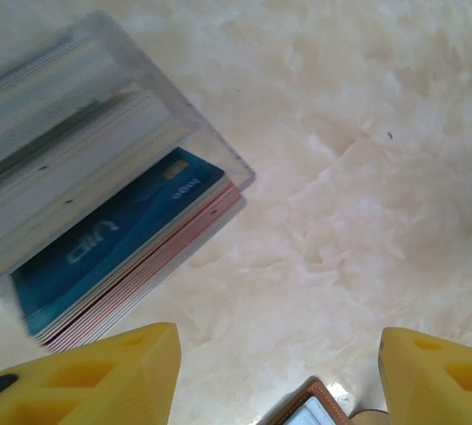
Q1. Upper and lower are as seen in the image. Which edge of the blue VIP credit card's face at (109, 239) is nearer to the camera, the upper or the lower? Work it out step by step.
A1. Normal (right, down, forward): [-0.35, -0.64, -0.68]
Result: lower

